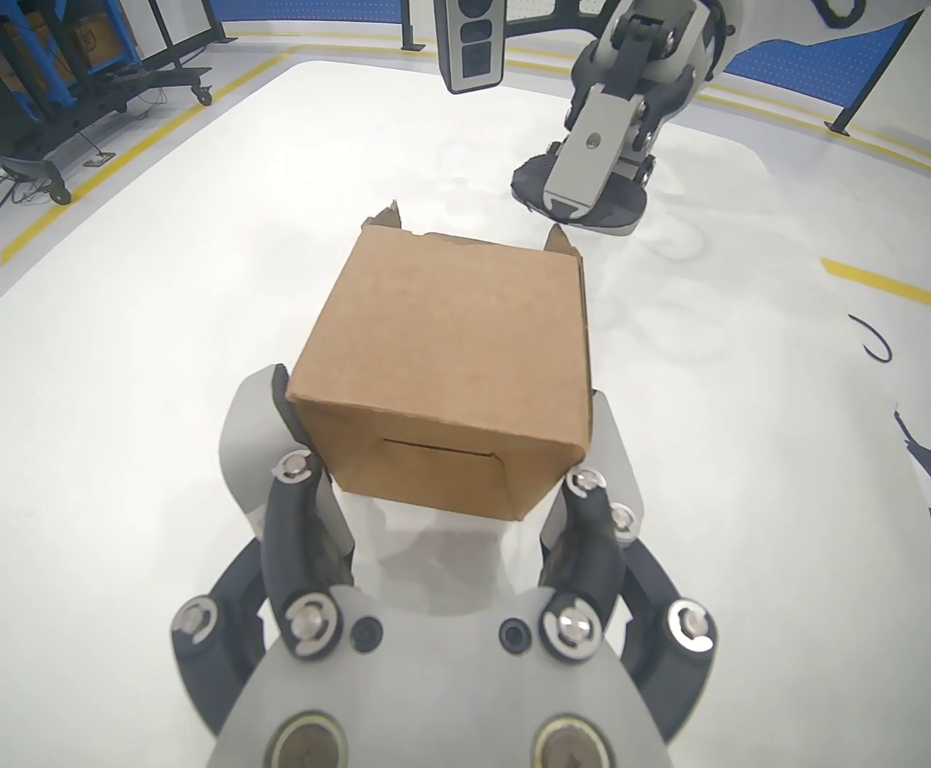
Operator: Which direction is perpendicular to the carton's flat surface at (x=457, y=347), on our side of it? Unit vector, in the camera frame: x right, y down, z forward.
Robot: (0.11, -0.56, -0.82)
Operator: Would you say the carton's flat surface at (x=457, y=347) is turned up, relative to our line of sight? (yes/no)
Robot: yes
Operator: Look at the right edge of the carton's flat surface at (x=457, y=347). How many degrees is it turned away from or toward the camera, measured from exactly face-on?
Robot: 7 deg away from the camera
